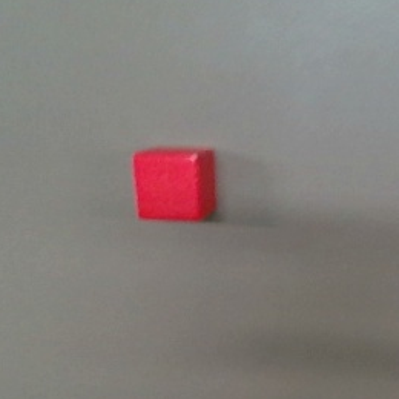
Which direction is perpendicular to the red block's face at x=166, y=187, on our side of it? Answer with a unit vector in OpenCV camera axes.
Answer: [-0.30, 0.18, -0.94]
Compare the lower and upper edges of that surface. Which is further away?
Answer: lower
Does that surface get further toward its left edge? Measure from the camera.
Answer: yes
